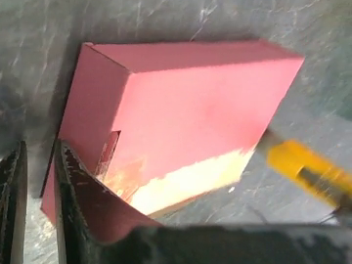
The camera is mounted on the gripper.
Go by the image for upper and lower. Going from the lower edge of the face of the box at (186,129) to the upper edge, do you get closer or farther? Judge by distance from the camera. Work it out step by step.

Normal (right, down, forward): x=0.72, y=0.51, z=-0.47
Result: closer

